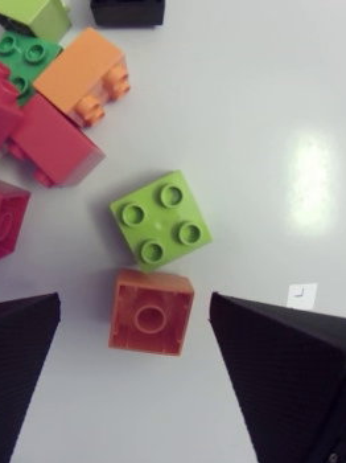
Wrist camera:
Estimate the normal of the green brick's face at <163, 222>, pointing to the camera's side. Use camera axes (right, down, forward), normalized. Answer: x=0.10, y=0.18, z=-0.98
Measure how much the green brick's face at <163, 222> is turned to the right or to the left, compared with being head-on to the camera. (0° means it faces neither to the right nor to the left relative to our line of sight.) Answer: 4 degrees to the right
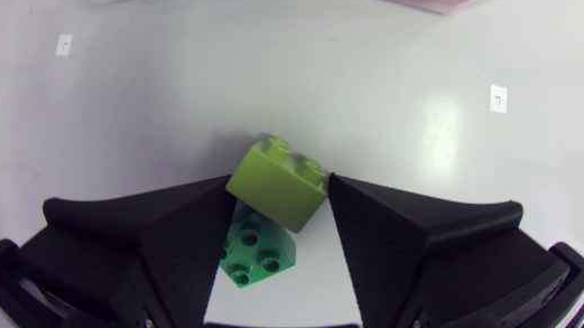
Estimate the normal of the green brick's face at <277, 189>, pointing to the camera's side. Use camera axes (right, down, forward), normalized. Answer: x=0.03, y=0.16, z=-0.99
